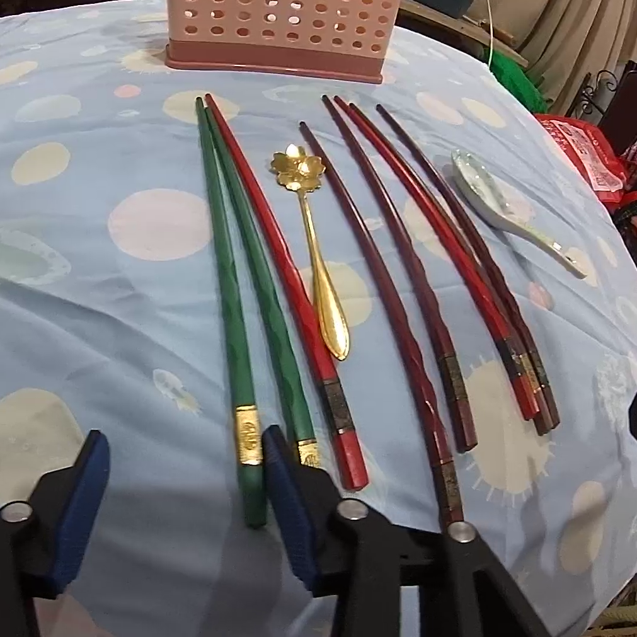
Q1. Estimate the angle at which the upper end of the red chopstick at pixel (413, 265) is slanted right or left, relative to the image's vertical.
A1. left by 22°

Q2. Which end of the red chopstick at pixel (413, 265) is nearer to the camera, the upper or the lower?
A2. the lower end

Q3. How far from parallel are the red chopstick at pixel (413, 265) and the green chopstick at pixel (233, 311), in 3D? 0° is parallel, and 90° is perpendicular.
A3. 1°

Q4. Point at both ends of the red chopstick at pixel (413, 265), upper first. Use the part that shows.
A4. (323, 95) and (468, 450)

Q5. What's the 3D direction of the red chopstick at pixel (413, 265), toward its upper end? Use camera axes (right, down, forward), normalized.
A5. x=-0.20, y=-0.87, z=0.45

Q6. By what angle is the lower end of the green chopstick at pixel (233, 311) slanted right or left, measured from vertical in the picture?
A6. right by 8°

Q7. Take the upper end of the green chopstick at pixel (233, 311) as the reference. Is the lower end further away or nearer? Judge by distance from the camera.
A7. nearer

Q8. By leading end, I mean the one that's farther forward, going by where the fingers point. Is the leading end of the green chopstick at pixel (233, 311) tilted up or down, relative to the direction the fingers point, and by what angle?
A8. up by 48°

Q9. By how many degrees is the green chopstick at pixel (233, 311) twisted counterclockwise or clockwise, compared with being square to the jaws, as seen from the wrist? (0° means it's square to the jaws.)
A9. counterclockwise by 4°

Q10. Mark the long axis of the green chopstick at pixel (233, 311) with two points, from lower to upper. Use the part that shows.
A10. (256, 527) and (198, 98)

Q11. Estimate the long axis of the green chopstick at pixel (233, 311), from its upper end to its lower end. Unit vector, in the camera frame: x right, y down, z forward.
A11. x=0.21, y=0.87, z=-0.44

